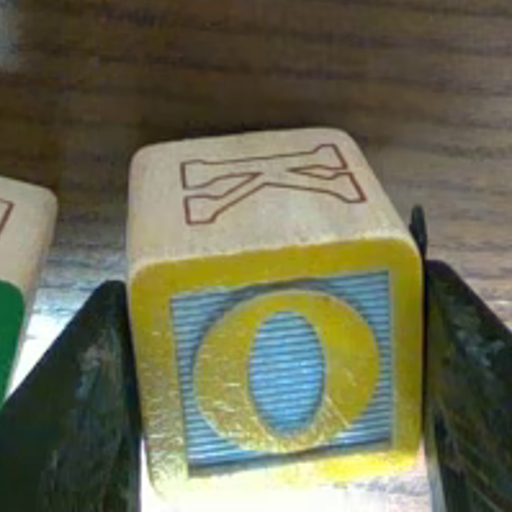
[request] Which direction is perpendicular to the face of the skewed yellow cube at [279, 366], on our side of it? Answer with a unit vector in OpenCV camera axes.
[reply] (0.09, 0.36, -0.93)
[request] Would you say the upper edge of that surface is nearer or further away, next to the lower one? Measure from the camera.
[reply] Nearer.
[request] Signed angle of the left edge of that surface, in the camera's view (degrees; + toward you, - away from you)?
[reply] 8
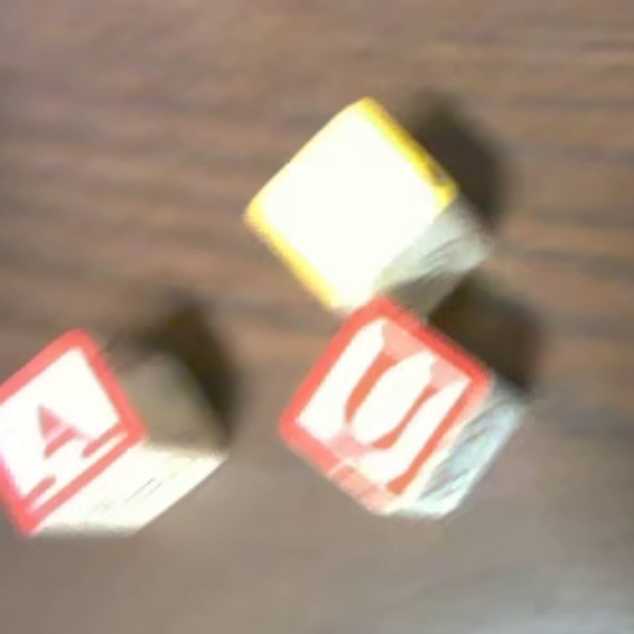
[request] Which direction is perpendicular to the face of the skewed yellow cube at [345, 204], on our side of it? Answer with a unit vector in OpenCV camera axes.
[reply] (-0.53, -0.17, -0.83)
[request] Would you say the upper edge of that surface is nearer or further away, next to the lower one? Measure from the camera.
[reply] Further away.
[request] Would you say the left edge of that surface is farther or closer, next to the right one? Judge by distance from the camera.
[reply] Farther.
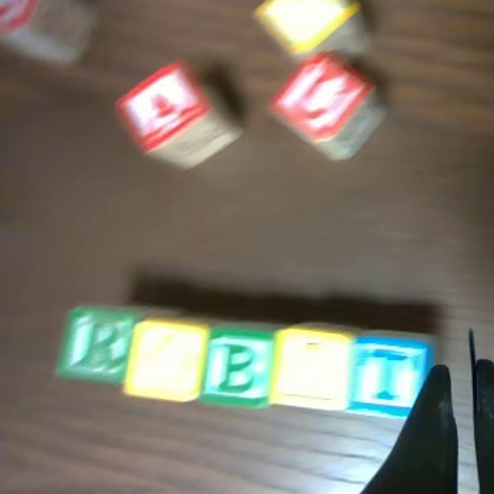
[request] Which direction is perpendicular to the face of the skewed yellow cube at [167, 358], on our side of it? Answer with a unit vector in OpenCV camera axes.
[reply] (-0.45, -0.07, -0.89)
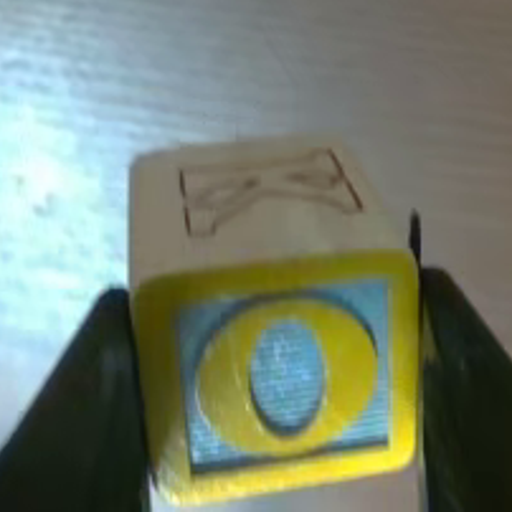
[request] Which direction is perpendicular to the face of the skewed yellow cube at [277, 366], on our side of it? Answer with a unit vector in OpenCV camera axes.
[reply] (0.10, 0.48, -0.87)
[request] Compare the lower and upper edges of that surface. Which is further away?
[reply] Lower.
